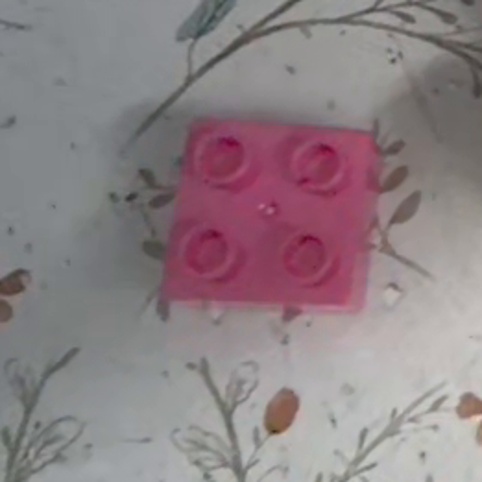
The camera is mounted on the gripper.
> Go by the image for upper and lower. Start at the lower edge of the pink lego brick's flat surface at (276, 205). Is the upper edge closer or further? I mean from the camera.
Further.
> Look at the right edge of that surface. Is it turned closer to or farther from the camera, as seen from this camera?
Closer.
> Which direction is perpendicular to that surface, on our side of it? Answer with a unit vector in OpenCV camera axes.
(-0.19, -0.17, -0.97)
